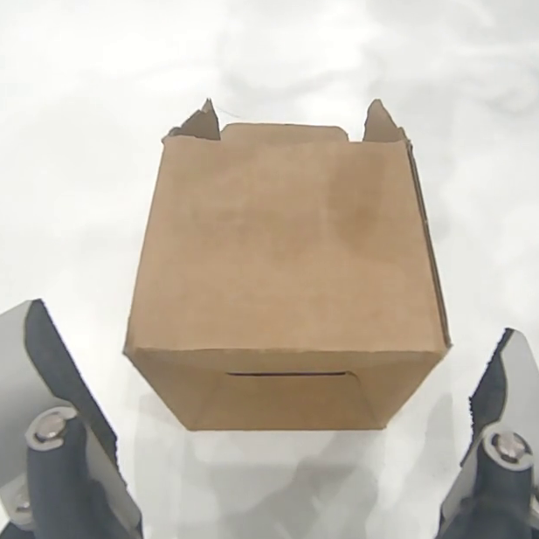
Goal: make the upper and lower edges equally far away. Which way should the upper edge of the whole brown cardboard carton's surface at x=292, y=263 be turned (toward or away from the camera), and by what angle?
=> turn it 36 degrees toward the camera
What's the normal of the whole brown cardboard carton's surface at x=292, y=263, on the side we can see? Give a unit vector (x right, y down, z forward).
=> (-0.04, -0.58, -0.81)
